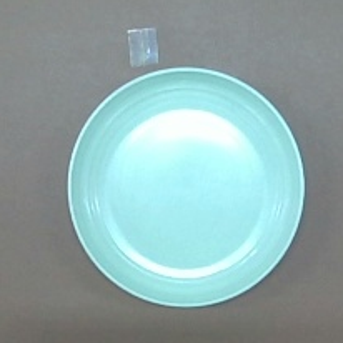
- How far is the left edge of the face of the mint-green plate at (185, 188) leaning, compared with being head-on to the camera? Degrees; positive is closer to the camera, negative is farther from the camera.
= -1
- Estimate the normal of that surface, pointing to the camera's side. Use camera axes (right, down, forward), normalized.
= (-0.04, -0.02, -1.00)
